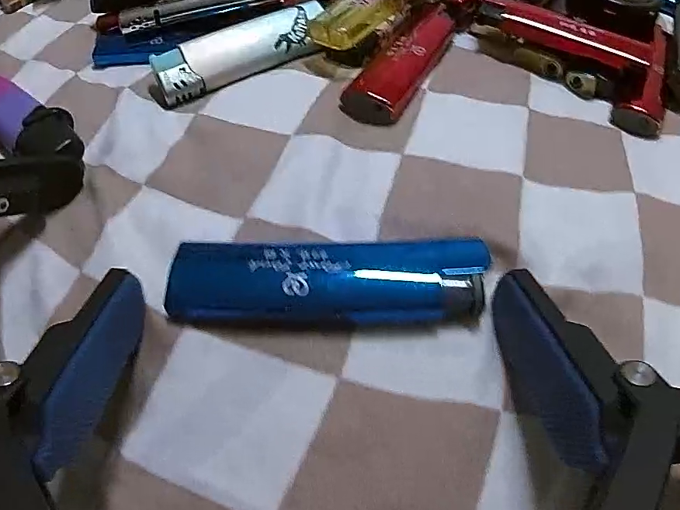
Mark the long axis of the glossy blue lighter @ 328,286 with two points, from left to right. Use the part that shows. 165,279 and 491,281
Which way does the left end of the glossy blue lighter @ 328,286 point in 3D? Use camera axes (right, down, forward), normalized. x=-1.00, y=0.00, z=0.05
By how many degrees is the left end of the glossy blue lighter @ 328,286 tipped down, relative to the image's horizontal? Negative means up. 0
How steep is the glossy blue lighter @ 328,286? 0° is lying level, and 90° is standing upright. 0°
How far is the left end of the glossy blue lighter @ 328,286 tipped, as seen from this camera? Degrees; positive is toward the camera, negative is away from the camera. -5
